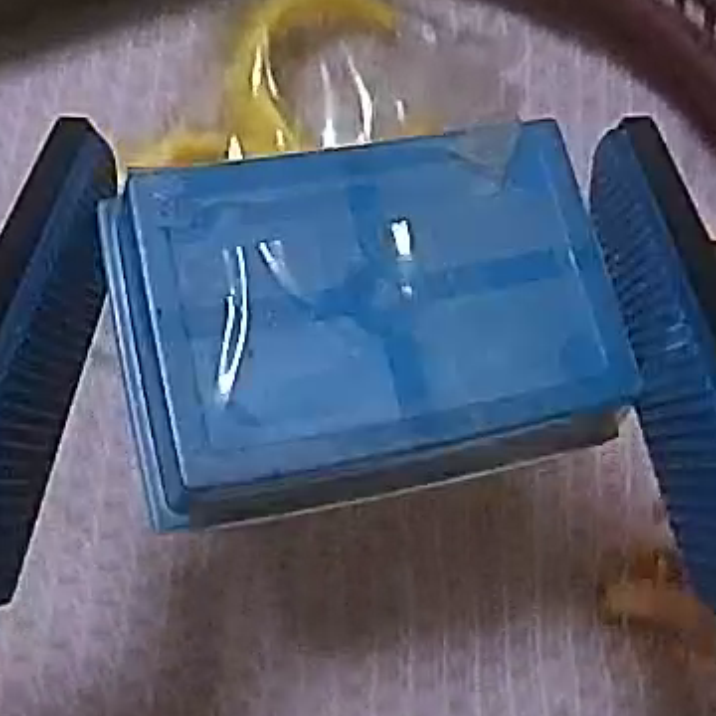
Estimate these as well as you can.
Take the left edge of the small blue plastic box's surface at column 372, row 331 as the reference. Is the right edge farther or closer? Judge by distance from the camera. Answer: farther
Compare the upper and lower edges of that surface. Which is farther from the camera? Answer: upper
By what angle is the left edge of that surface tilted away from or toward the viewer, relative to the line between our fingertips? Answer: 6° toward
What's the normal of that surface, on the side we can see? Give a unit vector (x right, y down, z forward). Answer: [0.12, -0.29, -0.95]
